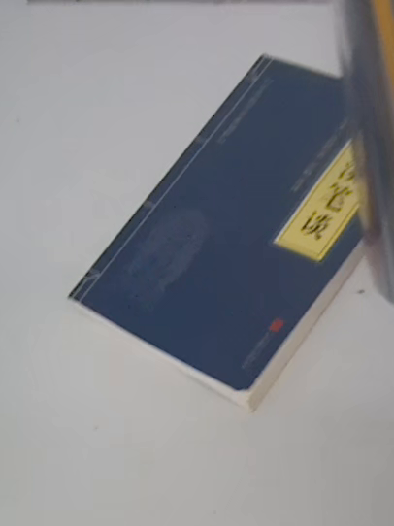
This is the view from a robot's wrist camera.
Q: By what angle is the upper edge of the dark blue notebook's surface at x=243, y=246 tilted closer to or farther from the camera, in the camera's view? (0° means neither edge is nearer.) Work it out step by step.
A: Normal (right, down, forward): [-0.32, -0.66, -0.68]
Result: farther by 45°
